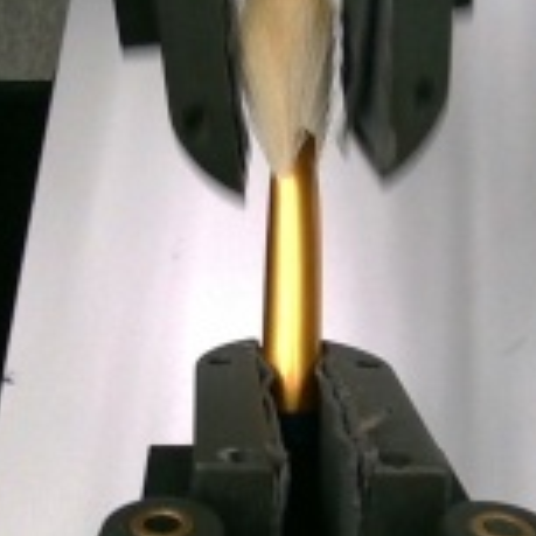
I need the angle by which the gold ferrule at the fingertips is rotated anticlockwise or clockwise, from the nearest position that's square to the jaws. clockwise by 1°
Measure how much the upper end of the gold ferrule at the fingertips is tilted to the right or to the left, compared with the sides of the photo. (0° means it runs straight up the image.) right by 1°
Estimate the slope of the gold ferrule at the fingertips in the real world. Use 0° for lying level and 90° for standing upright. 26°
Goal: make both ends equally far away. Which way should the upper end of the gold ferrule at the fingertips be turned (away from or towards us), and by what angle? 0°
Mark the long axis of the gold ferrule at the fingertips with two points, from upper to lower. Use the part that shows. column 297, row 138 and column 291, row 411
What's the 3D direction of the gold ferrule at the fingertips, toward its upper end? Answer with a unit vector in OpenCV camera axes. x=0.02, y=-1.00, z=0.01
